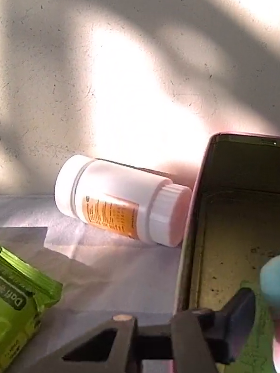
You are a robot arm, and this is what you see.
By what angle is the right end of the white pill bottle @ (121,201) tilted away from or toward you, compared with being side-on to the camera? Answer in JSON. {"direction": "toward", "degrees": 26}
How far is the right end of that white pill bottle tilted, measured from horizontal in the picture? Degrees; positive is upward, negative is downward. -19
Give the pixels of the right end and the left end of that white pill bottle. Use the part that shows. (187,223) and (56,178)
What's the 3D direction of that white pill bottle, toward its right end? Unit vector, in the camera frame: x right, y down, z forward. (0.88, 0.28, -0.38)
